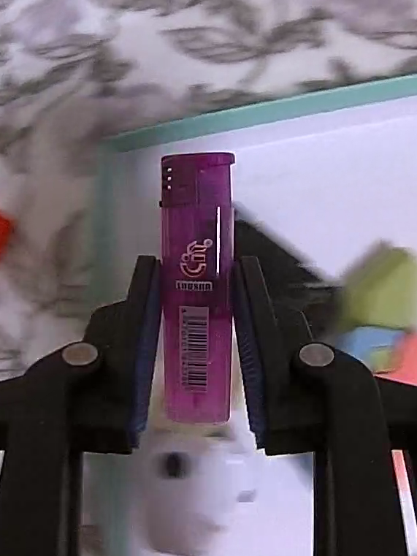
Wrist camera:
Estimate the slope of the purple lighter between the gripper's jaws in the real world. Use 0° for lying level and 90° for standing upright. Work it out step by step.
Ends: upper (x=196, y=151); lower (x=199, y=424)
Axis, lower to upper (right, down, forward): [-0.01, -1.00, -0.04]
Up: [-0.23, -0.18, -0.96]
Result: 13 degrees
